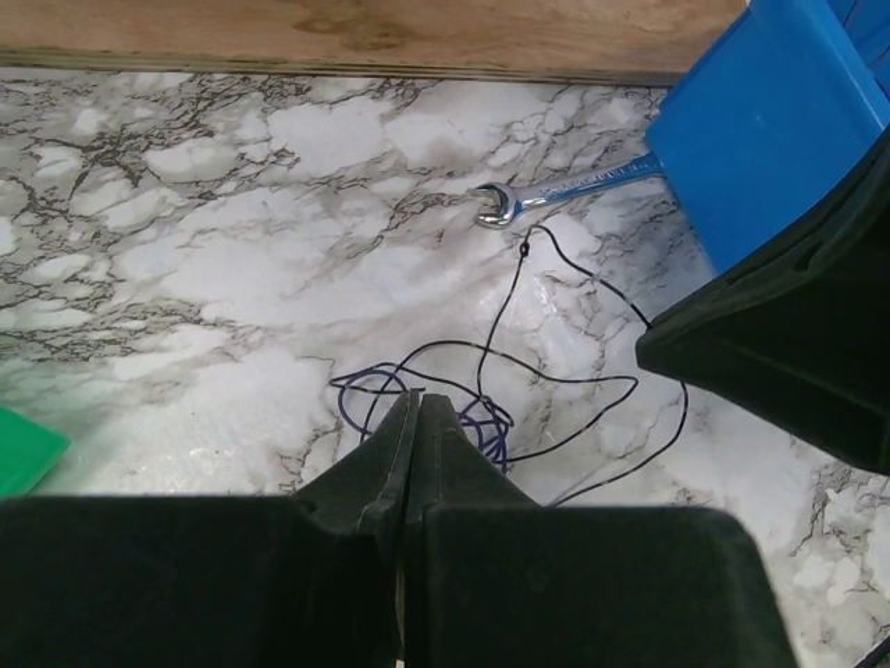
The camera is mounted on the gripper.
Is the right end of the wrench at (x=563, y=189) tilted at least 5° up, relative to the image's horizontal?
yes
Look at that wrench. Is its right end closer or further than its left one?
further
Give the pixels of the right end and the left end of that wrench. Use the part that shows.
(x=661, y=163) and (x=473, y=213)
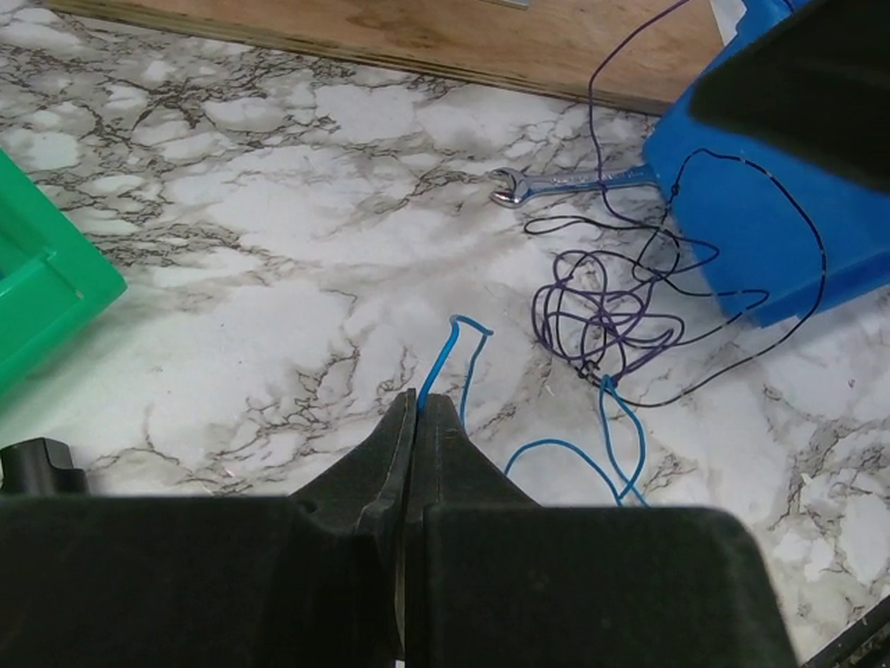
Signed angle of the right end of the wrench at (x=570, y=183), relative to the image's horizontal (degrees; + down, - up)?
-4
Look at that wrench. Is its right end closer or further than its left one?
further
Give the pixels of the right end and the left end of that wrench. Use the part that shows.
(x=655, y=177) and (x=489, y=189)
